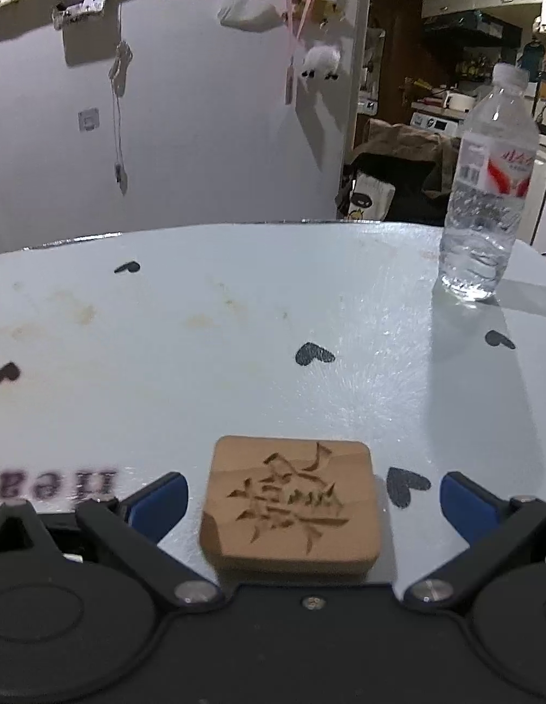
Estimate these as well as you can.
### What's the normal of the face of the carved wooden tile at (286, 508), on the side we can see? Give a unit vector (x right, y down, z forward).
(0.01, -0.77, -0.63)

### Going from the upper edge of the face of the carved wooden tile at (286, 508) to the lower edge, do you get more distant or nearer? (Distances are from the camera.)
Nearer

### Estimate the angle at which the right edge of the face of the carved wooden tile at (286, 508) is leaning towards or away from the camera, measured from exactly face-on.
Away by 1 deg

